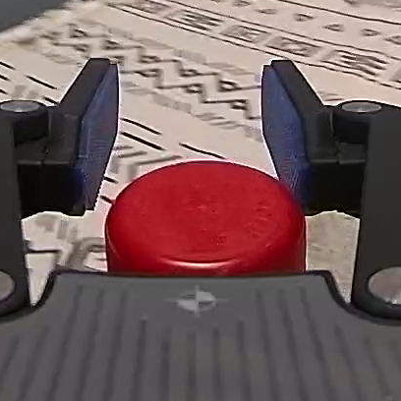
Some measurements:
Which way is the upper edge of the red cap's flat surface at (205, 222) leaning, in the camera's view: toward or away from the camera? Away.
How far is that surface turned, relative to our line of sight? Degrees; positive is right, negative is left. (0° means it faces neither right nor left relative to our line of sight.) -6
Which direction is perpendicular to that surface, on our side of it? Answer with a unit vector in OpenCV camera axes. [-0.09, -0.67, -0.74]
